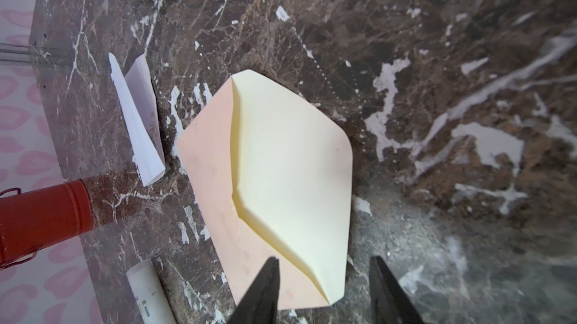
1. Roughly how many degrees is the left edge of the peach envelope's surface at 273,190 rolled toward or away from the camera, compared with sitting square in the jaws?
30° away.
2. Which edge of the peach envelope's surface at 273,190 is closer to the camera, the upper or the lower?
Upper.
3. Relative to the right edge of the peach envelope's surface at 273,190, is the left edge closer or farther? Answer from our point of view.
Farther.
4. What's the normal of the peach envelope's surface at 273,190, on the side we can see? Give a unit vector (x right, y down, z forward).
x=-0.61, y=0.22, z=-0.76
